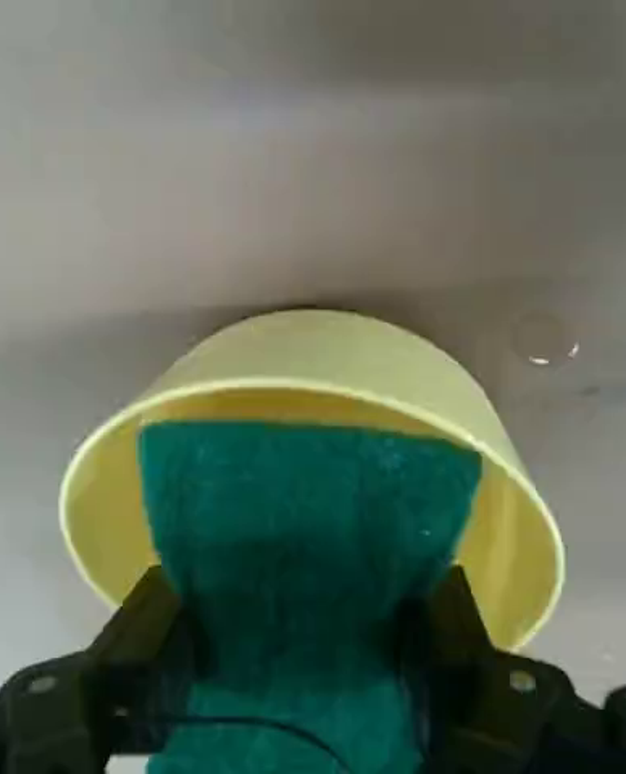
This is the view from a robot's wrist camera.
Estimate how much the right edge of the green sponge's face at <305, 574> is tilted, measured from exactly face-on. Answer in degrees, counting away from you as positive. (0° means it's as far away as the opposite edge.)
-3
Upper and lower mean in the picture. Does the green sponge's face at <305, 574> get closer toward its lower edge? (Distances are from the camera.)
No
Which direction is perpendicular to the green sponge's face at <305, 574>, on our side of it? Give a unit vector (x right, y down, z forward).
[-0.04, 0.22, -0.97]
